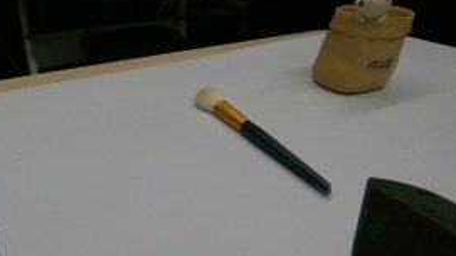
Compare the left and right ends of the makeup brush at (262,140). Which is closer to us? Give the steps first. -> Ends: left (198,91); right (331,192)
Axis, right to left (right, down, forward): (-0.55, -0.45, 0.71)
Result: Right.
